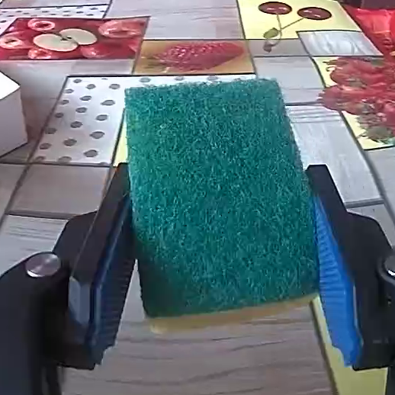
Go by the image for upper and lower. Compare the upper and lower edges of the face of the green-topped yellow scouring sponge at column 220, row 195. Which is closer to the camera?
The lower edge
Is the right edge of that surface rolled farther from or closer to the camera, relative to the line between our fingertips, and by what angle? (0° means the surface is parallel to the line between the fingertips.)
3 degrees farther from the camera
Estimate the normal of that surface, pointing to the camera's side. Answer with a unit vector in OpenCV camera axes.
[0.01, -0.35, -0.94]
